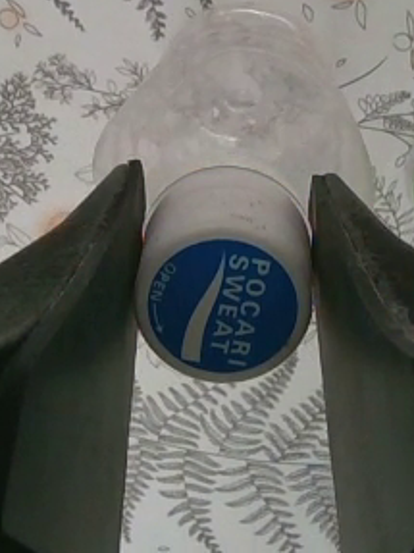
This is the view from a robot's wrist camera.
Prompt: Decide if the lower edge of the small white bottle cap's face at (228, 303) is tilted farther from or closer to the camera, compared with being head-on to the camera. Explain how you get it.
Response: Normal (right, down, forward): x=-0.04, y=0.40, z=-0.91
Result: farther from the camera

